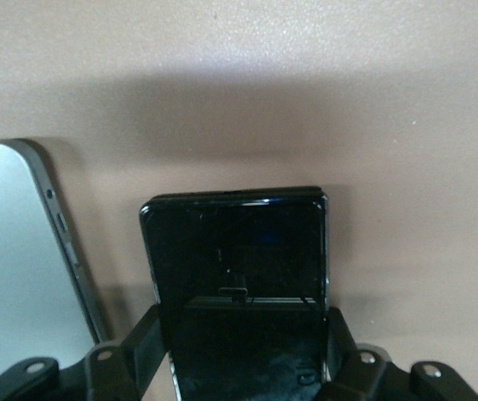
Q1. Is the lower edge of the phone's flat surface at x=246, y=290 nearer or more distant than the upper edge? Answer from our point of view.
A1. more distant

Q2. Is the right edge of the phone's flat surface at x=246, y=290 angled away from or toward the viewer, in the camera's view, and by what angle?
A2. toward by 6 degrees

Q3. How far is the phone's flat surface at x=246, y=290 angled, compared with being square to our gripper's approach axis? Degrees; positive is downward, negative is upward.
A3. 9

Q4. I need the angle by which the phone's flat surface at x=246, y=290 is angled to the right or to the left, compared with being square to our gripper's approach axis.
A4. left by 2 degrees

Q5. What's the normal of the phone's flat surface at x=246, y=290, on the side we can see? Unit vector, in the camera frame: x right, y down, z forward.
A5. [-0.12, 0.27, -0.95]

